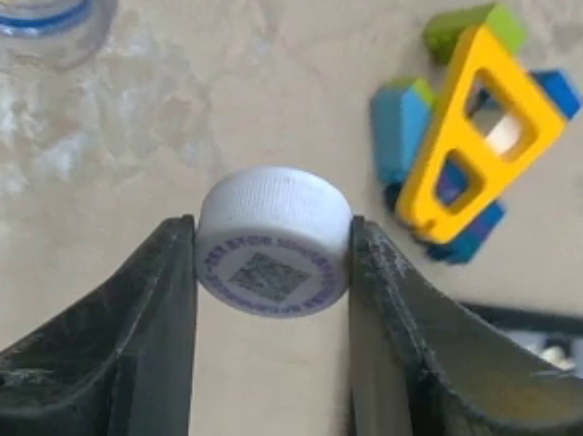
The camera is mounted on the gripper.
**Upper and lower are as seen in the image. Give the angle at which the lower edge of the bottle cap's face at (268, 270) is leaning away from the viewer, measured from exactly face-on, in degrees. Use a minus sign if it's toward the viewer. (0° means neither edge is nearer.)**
56

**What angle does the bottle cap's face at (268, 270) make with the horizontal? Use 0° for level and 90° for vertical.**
61 deg

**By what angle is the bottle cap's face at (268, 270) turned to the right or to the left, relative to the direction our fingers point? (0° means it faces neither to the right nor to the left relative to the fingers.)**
to the left by 2 deg

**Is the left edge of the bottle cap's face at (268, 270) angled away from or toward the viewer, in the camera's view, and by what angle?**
away from the viewer by 5 deg

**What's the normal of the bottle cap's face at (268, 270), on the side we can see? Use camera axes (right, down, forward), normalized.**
(-0.03, 0.79, -0.62)

